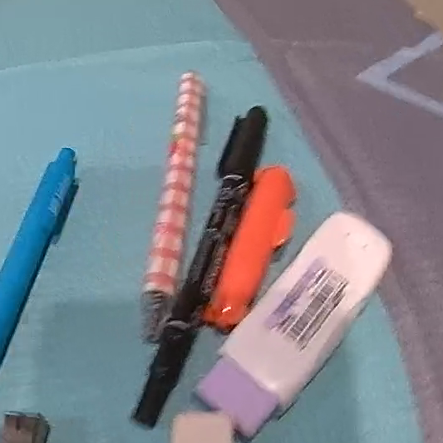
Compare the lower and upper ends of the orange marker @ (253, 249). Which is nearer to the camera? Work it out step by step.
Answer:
Ends: lower (217, 328); upper (285, 168)
Axis, upper to lower (right, down, forward): (-0.36, 0.71, -0.61)
Result: The lower end.
